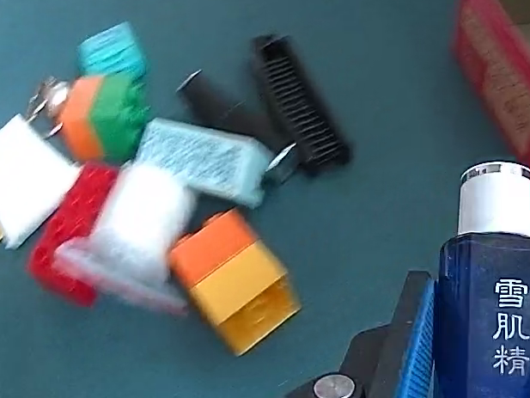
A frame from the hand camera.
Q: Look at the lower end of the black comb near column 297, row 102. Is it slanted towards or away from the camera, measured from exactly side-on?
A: towards
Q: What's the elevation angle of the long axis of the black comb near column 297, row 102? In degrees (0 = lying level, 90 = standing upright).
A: 1 degree
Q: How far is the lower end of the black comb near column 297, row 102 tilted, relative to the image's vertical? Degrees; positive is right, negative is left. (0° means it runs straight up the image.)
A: 28
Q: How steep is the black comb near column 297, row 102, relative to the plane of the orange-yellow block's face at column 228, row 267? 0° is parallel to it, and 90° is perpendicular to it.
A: 1 degree
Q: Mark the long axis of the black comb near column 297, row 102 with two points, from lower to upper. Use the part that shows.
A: column 334, row 170 and column 261, row 34
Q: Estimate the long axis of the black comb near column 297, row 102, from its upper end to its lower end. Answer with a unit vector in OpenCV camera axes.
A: (0.33, 0.73, -0.60)
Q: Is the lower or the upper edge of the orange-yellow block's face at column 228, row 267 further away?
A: upper
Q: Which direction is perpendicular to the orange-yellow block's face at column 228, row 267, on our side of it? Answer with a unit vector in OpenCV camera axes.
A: (-0.16, -0.59, -0.79)
